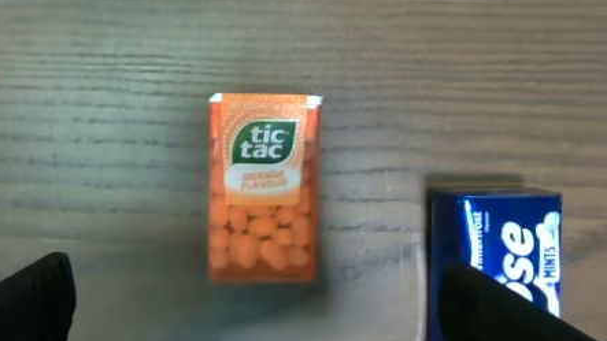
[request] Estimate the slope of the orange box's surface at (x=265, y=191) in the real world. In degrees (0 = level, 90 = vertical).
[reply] 4 degrees
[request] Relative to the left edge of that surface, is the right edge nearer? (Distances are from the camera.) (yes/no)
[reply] no
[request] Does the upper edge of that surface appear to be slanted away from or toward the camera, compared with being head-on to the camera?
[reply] toward
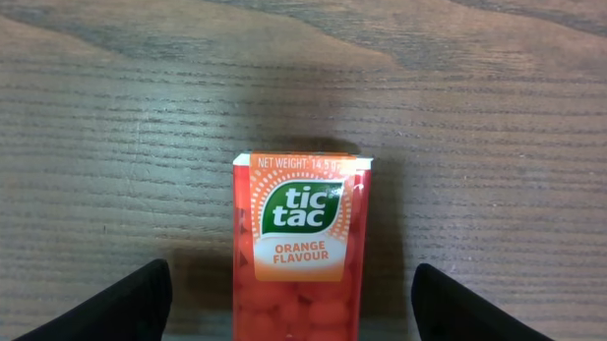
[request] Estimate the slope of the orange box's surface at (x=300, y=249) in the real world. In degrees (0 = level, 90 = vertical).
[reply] 4 degrees
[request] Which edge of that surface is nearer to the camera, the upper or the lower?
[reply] upper
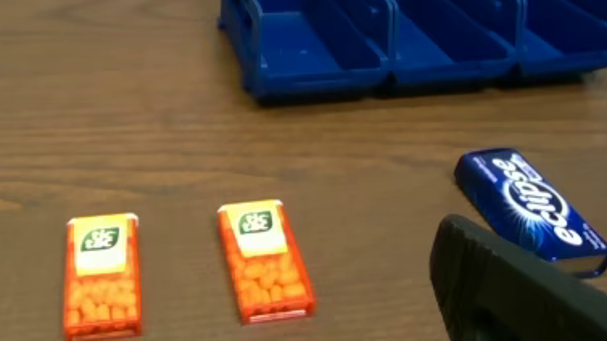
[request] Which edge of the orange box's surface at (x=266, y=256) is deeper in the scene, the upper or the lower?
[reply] upper
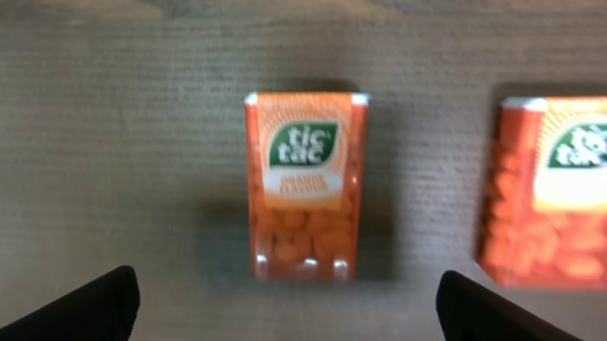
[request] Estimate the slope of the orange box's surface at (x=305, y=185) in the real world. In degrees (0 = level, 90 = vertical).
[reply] 4 degrees
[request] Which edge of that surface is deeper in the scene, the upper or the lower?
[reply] lower
